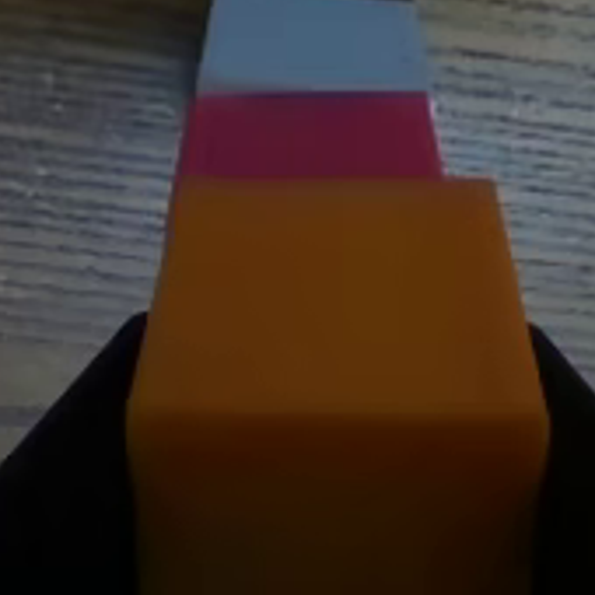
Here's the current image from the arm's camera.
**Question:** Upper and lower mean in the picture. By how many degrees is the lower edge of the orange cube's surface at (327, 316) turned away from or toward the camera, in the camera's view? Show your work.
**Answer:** Normal (right, down, forward): (0.04, -0.70, -0.71)
Result: 44 degrees toward the camera

